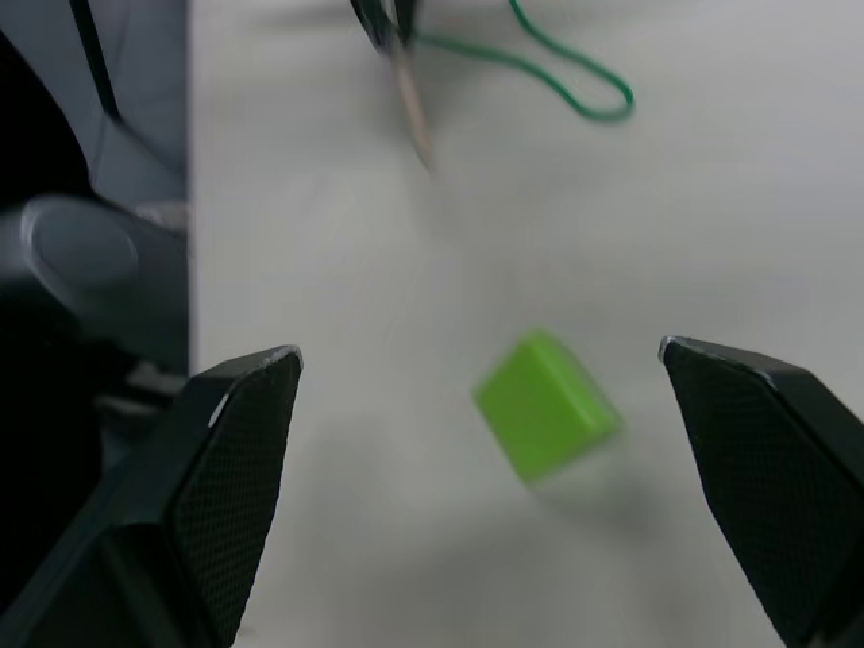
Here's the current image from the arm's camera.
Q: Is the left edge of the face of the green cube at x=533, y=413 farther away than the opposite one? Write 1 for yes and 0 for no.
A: 1
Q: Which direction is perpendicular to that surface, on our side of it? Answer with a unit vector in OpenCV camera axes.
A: x=-0.82, y=0.03, z=-0.57
